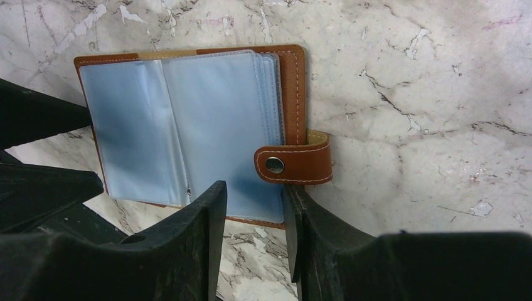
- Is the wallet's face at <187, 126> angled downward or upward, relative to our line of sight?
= downward
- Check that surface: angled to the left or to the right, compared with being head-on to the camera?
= to the left
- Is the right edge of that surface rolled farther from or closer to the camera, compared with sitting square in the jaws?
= closer to the camera
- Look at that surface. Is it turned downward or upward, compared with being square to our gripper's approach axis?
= upward
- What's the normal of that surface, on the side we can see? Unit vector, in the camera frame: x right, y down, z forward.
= (-0.37, 0.33, -0.87)
